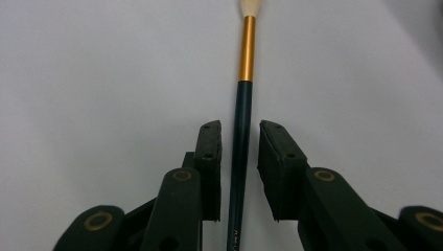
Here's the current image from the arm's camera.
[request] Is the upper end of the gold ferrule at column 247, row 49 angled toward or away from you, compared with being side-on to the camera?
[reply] away from me
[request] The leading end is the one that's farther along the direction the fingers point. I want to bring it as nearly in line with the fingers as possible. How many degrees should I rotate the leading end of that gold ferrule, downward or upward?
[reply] turn it 64° downward
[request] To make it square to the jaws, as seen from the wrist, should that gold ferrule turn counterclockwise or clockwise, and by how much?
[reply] turn it 5° counterclockwise
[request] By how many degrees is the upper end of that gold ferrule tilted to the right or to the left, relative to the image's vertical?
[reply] 4° to the right
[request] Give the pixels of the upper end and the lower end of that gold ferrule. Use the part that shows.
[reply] column 250, row 16 and column 245, row 80
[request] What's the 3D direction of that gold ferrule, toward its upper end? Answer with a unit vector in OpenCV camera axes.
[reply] x=0.08, y=-0.99, z=0.13
